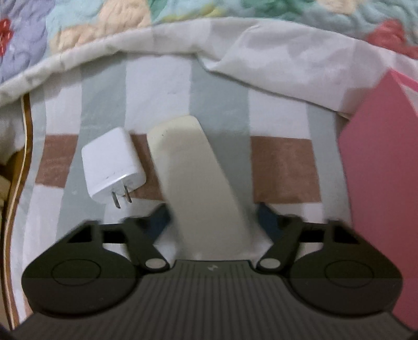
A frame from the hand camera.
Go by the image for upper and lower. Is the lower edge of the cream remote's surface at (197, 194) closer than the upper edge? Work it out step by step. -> Normal (right, down, forward): [-0.05, -0.38, -0.93]
Result: yep
